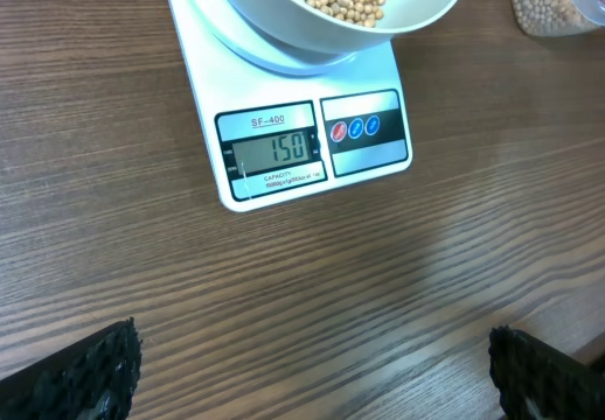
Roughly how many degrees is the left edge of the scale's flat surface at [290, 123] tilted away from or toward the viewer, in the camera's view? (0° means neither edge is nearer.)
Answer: 21 degrees toward the viewer
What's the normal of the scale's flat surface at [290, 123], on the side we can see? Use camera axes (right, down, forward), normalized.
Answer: [0.39, 0.03, -0.92]
